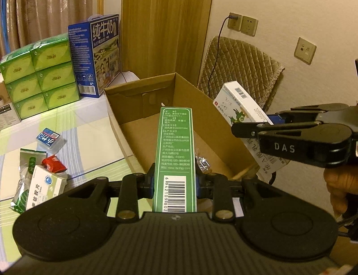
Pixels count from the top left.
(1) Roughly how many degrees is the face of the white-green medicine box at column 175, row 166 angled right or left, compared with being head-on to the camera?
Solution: right by 2°
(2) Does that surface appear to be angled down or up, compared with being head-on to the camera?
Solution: up
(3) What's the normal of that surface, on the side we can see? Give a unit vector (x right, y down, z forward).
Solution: (0.05, -0.58, -0.81)
